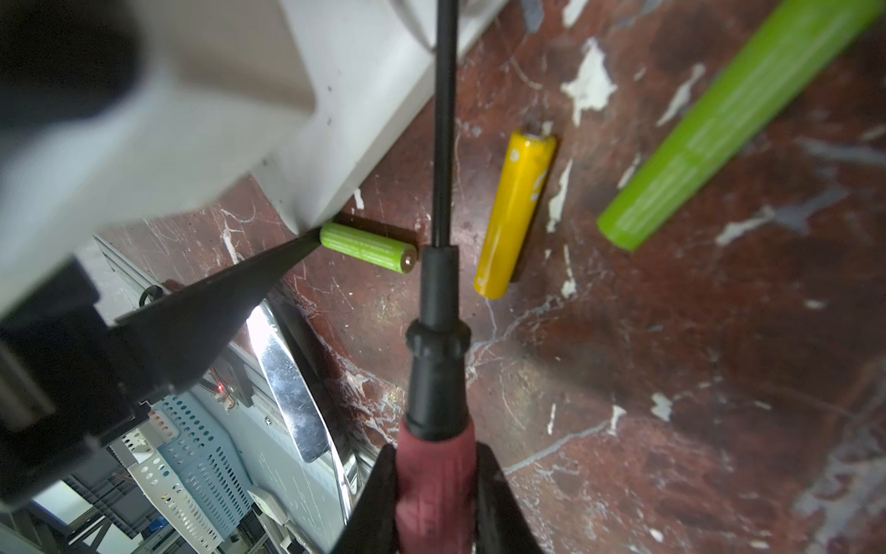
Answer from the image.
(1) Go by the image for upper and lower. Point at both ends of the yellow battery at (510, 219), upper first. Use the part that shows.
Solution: (536, 132) and (487, 297)
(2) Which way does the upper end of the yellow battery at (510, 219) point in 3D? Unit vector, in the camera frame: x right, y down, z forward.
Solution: x=0.14, y=-0.77, z=-0.62
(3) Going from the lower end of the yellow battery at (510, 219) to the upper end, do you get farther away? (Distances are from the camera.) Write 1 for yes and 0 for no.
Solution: 0
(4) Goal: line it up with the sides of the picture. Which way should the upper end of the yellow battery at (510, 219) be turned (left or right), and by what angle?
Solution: turn it left by 17 degrees
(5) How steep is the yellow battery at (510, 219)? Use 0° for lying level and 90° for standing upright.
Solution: 3 degrees
